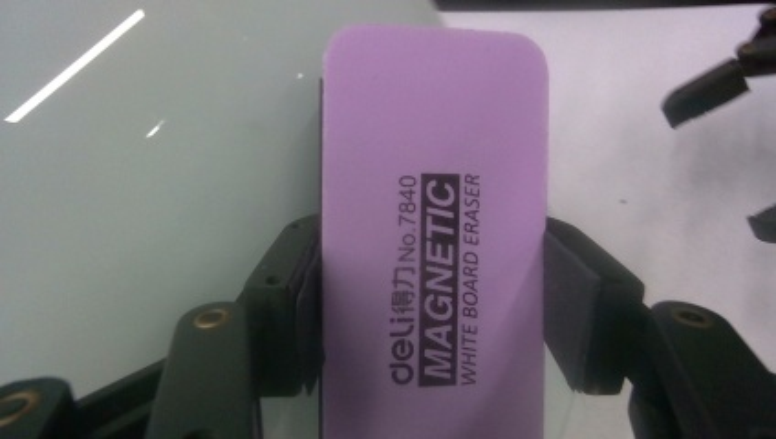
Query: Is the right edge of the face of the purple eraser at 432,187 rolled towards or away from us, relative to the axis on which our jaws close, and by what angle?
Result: away by 6°
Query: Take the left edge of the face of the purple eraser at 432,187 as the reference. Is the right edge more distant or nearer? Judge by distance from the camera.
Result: more distant
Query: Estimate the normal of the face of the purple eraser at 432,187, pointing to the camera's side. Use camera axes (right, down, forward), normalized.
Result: [0.10, -0.01, -1.00]
